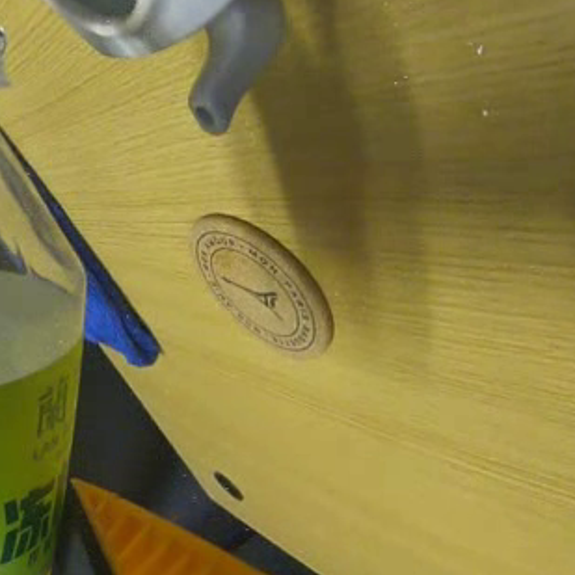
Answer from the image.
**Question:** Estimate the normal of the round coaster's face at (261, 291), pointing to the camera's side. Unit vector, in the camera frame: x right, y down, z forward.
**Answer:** (-0.62, 0.61, -0.49)

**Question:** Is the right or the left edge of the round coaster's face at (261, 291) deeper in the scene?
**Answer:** Left.

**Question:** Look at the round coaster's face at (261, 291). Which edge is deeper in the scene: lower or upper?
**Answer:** Lower.

